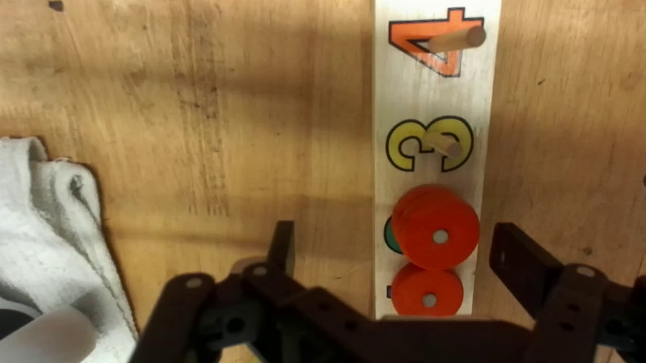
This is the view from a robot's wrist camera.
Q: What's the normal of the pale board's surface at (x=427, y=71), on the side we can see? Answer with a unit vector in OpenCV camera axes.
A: [-0.01, 0.27, -0.96]
